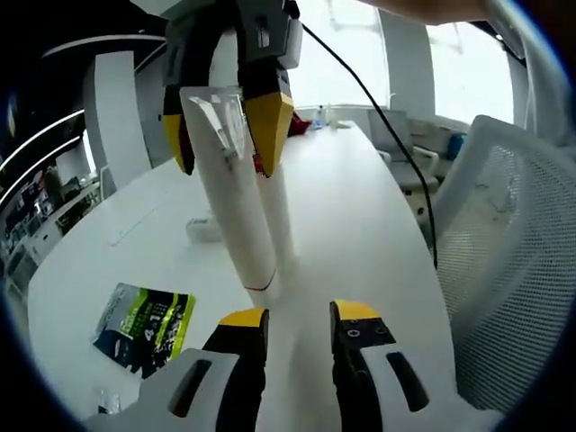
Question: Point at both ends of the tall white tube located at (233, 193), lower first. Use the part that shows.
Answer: (270, 305) and (209, 80)

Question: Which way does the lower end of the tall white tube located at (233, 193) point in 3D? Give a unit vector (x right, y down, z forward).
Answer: [0.14, 0.85, 0.50]

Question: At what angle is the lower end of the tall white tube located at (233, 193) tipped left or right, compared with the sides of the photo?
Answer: 15° right

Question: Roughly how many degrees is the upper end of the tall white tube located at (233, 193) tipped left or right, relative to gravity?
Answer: 1° left

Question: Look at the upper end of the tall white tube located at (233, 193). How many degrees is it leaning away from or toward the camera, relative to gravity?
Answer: 3° away from the camera

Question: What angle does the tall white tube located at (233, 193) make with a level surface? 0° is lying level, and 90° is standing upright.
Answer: 87°

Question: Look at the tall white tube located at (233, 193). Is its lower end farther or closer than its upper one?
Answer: farther

